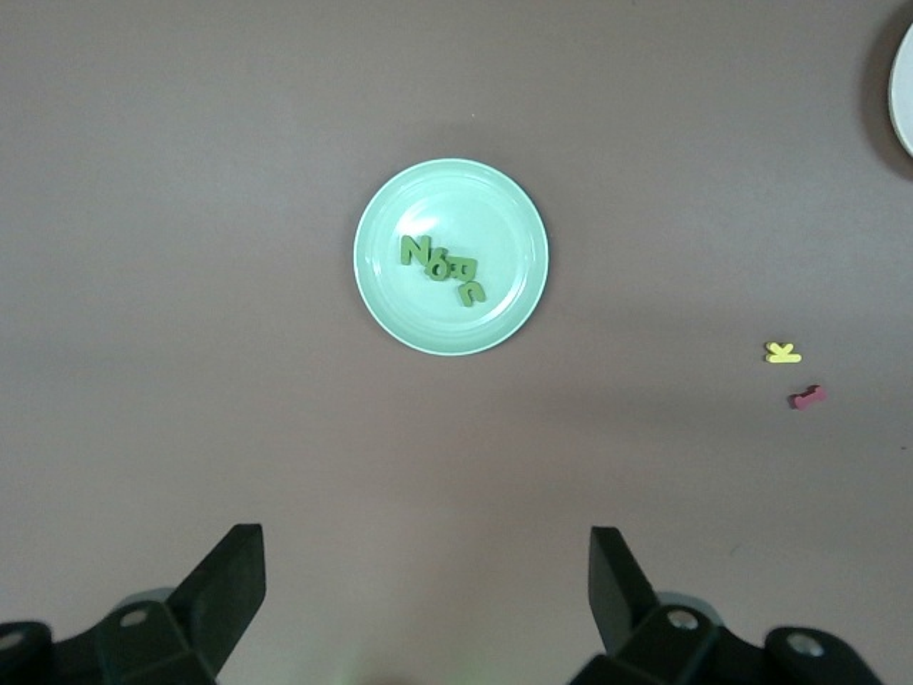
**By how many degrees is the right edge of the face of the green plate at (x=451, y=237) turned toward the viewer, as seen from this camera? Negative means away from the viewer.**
3

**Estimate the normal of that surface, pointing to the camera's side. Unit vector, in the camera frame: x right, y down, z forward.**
(-0.04, 0.17, -0.98)

